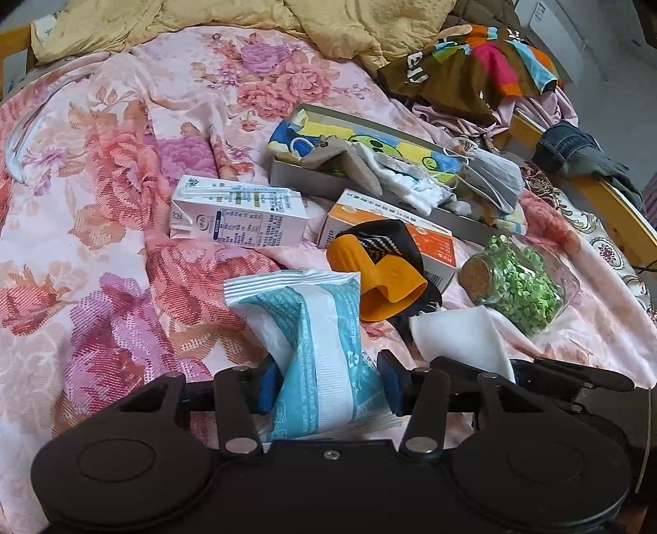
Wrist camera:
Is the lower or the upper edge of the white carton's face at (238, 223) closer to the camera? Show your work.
Normal (right, down, forward): x=0.22, y=0.57, z=-0.79
Result: upper
